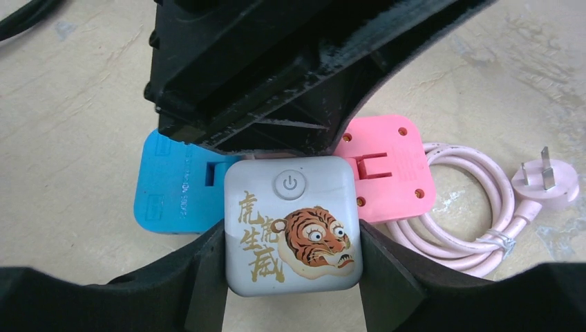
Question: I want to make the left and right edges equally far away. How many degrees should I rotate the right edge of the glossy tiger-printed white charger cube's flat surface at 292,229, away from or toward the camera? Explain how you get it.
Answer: Normal (right, down, forward): [0.04, -0.25, -0.97]
Result: Turn it toward the camera by 2°

